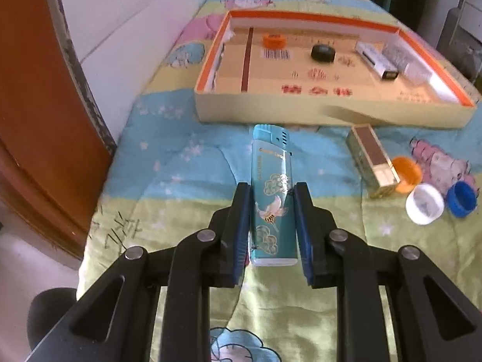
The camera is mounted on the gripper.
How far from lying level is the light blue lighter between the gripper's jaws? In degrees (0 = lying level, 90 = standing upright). 7 degrees
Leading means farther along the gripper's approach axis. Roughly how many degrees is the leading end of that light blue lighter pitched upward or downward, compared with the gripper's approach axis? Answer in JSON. {"direction": "up", "degrees": 36}
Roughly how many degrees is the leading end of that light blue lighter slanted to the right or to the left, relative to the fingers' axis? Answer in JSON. {"direction": "left", "degrees": 1}
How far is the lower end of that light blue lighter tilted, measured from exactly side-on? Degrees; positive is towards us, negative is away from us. 24
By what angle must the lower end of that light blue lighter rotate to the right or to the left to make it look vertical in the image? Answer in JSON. {"turn": "left", "degrees": 1}
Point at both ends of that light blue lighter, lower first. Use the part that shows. x=273, y=265 and x=271, y=124
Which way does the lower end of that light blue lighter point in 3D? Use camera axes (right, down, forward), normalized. [-0.05, 0.90, -0.43]
